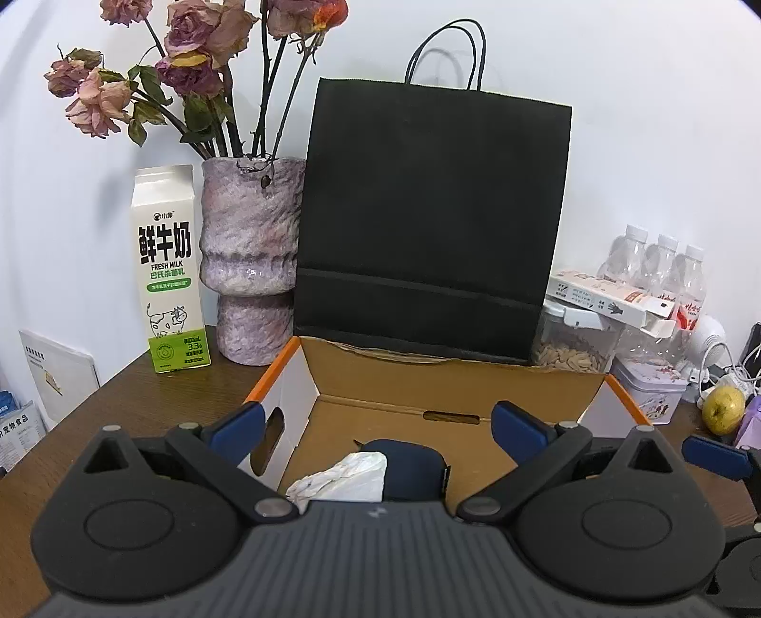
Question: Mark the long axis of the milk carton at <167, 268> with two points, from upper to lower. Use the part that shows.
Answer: <162, 166> and <184, 369>

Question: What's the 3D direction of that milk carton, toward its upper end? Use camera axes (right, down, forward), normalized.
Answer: [0.05, -0.94, -0.35]

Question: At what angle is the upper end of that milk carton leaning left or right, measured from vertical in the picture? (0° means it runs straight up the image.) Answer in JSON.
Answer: {"direction": "left", "degrees": 6}

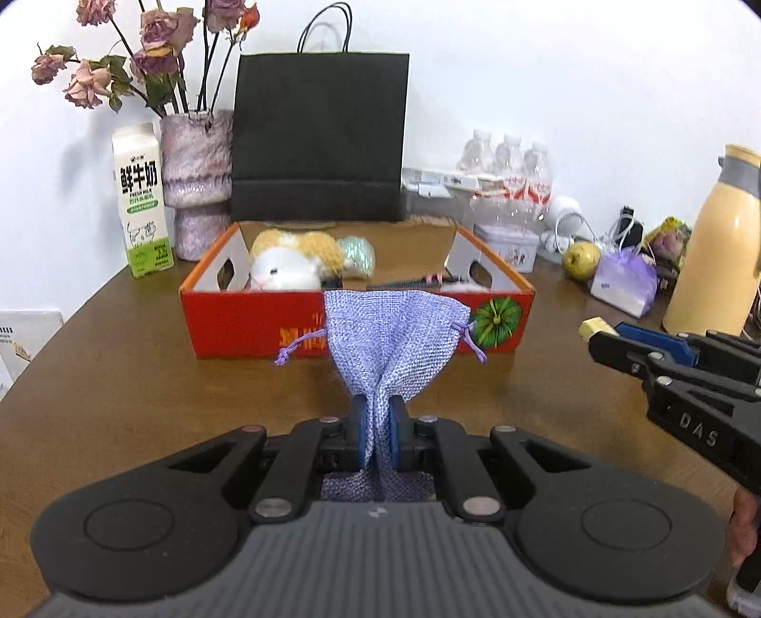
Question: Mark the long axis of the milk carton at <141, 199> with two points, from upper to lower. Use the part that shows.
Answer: <136, 124> and <153, 273>

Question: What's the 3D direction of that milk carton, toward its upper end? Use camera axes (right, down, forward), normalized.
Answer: [0.03, -0.89, -0.46]

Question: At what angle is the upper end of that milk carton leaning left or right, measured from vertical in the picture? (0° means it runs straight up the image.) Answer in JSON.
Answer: {"direction": "left", "degrees": 7}

